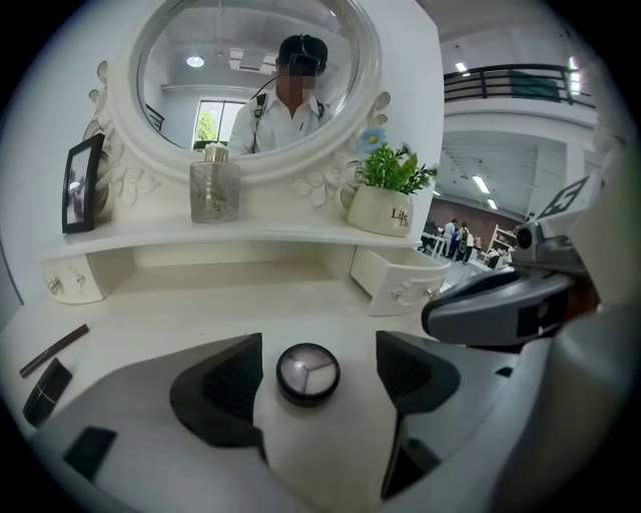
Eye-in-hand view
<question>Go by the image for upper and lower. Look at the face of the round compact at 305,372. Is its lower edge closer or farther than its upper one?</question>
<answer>Closer</answer>
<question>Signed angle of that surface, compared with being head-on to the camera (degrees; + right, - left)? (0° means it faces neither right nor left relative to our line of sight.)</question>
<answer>6</answer>
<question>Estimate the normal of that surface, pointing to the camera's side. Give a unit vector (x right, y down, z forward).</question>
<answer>(0.16, -0.89, -0.42)</answer>
